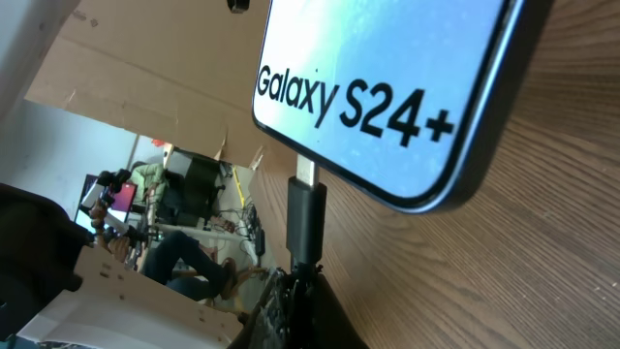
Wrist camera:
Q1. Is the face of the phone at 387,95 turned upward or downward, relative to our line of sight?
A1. Up.

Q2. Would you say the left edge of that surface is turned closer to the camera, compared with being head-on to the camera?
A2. No.

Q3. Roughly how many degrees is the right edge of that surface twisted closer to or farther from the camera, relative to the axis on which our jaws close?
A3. 53° closer.

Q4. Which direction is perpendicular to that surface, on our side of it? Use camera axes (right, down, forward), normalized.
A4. x=-0.80, y=-0.12, z=-0.59

